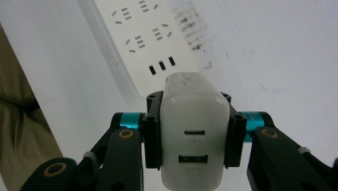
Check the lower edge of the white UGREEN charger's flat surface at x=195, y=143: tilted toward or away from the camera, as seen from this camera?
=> away from the camera
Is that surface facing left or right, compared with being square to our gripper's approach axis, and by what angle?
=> 1° left
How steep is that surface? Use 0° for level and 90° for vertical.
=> 21°
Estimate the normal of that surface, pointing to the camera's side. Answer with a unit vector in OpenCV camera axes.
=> x=-0.01, y=0.29, z=-0.96
